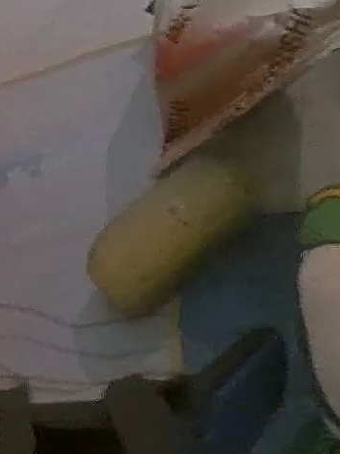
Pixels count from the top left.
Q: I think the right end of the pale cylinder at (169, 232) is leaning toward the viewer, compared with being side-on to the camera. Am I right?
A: No
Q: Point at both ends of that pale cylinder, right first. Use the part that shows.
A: (239, 165) and (102, 299)
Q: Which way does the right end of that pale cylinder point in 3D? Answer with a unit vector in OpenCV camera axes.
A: x=0.71, y=-0.67, z=0.21
